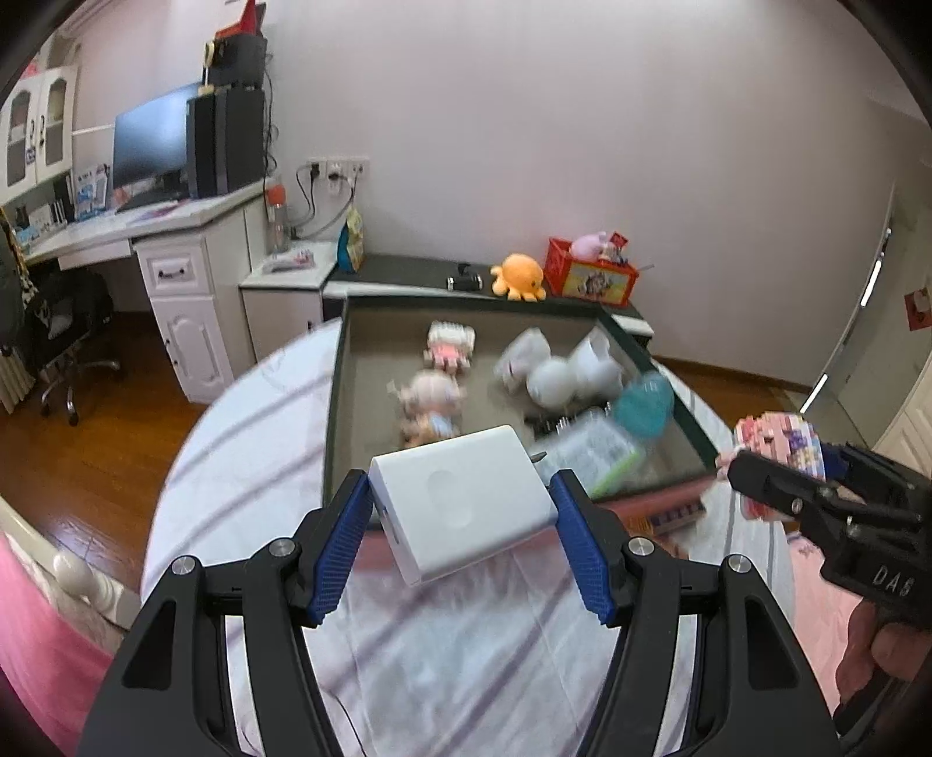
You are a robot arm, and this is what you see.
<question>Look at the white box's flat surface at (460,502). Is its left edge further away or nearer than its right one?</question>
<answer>nearer</answer>
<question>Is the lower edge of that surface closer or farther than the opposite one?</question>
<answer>closer</answer>
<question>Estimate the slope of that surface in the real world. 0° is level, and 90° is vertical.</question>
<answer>11 degrees</answer>
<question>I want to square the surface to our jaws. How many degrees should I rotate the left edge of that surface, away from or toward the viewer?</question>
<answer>turn it away from the viewer by 13 degrees</answer>
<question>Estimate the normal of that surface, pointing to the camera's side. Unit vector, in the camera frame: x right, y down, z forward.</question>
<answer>(0.25, -0.62, -0.74)</answer>
